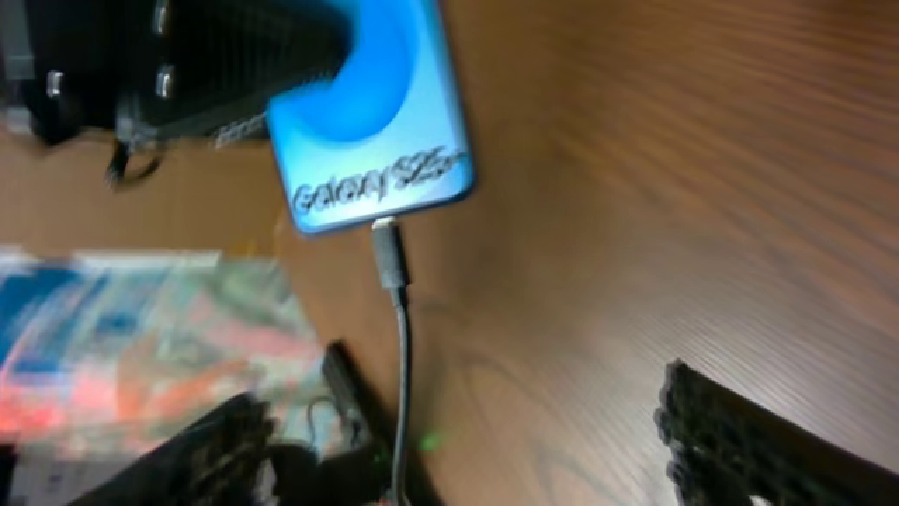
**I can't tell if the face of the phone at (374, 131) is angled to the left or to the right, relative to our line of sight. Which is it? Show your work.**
Normal (right, down, forward): (-0.33, 0.23, -0.92)
Result: Left

